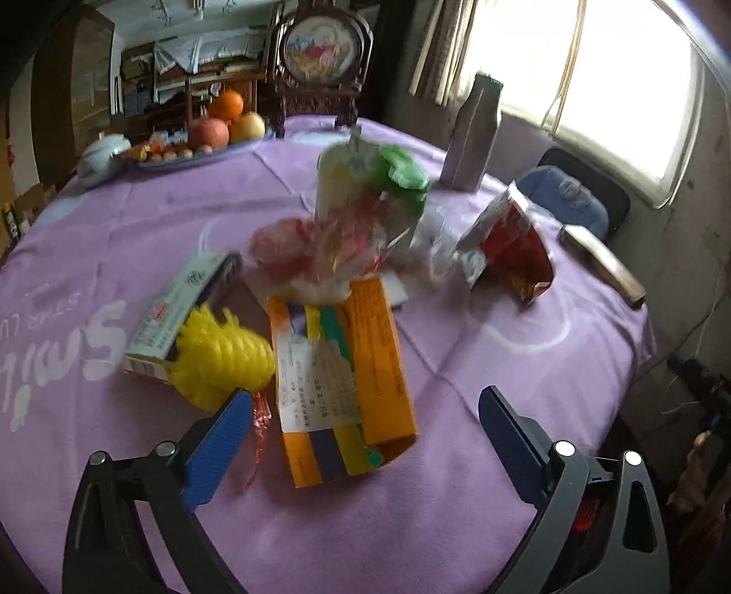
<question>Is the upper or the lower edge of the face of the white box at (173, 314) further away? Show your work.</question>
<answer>Normal (right, down, forward): (0.05, -0.74, -0.67)
Result: Upper.</answer>
